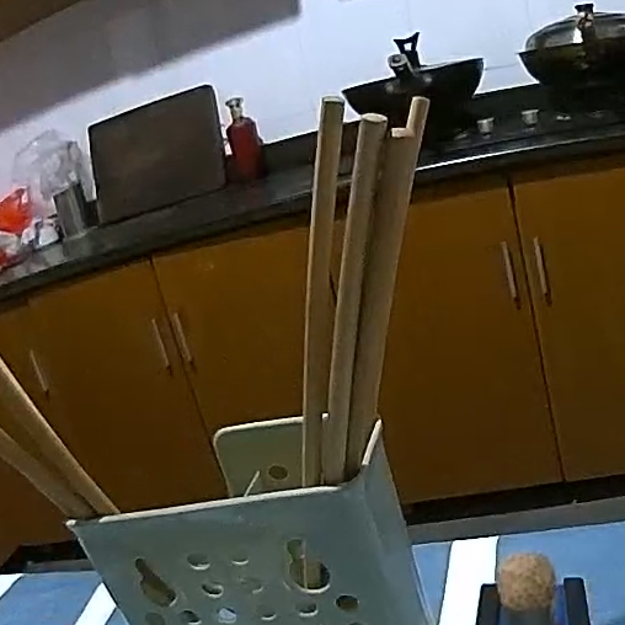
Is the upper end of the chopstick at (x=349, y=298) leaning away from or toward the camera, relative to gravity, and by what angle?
17 degrees toward
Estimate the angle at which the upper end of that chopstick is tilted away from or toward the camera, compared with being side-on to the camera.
30 degrees toward
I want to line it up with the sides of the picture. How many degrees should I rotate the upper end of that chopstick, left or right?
turn it 7 degrees left
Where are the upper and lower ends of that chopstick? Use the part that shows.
(x=374, y=114) and (x=332, y=483)
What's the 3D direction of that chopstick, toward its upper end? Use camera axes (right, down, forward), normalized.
[0.07, -0.86, -0.50]
